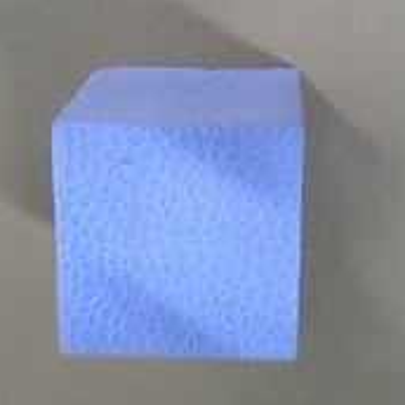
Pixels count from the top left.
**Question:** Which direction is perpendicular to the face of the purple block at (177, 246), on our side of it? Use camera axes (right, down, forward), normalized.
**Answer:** (-0.07, 0.31, -0.95)

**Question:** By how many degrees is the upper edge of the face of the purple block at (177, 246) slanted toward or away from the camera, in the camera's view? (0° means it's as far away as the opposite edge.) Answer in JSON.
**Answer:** {"direction": "toward", "degrees": 21}

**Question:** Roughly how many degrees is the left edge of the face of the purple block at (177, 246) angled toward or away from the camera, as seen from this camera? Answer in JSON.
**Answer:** {"direction": "away", "degrees": 6}

